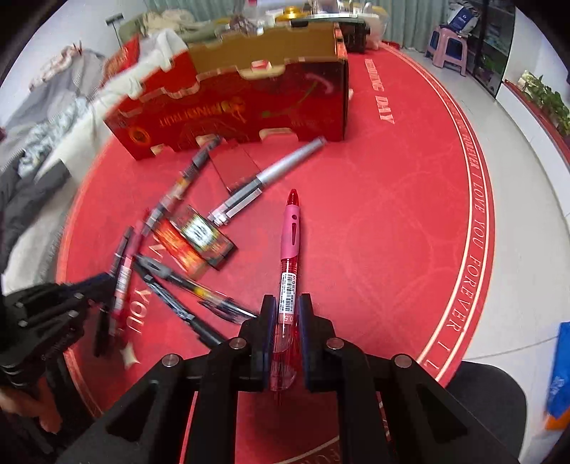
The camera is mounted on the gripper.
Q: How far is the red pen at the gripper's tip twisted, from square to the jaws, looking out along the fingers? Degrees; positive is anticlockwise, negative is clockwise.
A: -3
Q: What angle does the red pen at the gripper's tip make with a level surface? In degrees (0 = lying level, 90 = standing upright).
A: 1°
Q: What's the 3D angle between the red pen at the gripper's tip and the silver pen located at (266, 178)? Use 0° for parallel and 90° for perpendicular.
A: 44°
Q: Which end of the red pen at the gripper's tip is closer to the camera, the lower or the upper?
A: lower
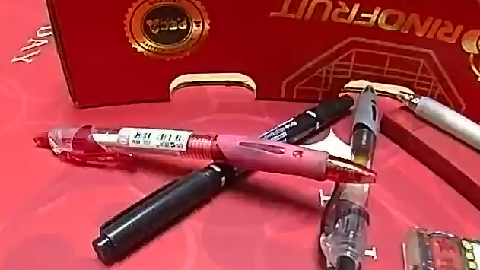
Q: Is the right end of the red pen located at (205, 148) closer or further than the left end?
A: closer
